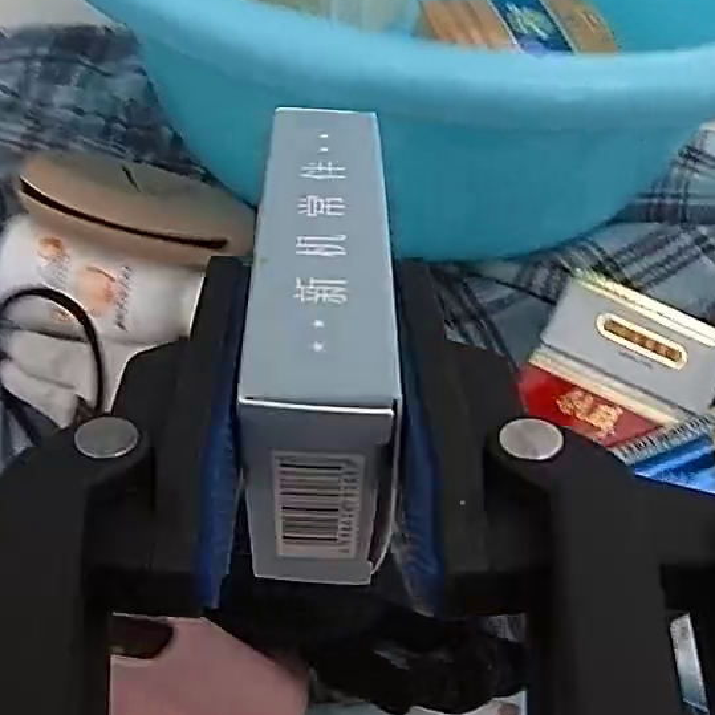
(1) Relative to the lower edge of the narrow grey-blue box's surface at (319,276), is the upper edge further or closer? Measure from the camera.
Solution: further
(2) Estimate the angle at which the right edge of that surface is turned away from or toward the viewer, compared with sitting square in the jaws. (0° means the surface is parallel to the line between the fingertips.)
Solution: 0 degrees
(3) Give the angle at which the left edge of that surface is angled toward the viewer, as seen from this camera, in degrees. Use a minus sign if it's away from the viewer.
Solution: 1
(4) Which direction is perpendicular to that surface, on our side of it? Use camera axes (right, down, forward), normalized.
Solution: [0.04, -0.65, -0.76]
